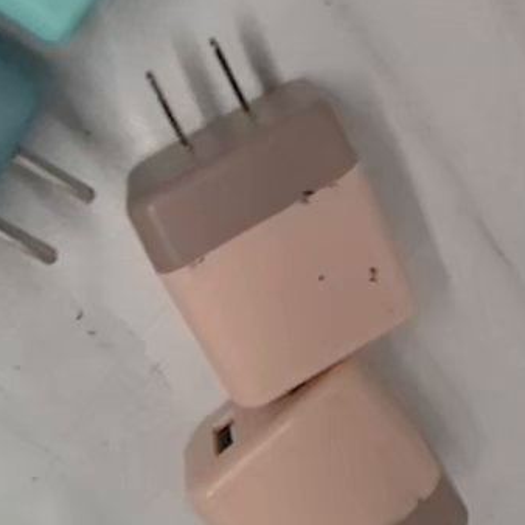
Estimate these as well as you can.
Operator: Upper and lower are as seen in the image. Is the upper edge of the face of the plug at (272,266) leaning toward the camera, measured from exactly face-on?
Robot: Yes
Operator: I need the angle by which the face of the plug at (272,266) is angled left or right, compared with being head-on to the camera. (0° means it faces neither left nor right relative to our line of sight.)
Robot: 6° right
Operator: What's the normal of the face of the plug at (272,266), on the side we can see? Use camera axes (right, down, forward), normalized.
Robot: (0.09, 0.33, -0.94)
